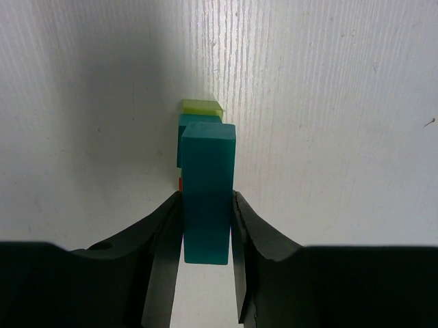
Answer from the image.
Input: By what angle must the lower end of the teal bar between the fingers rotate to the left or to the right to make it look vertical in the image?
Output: Turn it 4 degrees right
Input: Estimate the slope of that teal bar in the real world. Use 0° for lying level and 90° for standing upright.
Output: 3 degrees
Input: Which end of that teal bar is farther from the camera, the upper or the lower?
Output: Lower
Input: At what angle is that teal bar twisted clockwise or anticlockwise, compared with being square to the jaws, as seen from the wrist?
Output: 5 degrees clockwise
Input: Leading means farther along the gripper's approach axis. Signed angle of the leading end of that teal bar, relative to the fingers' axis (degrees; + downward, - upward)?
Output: -62
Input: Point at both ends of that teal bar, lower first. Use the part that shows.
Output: [201, 263] and [212, 123]
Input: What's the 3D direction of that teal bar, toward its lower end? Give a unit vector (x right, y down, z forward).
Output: x=-0.08, y=0.92, z=0.38
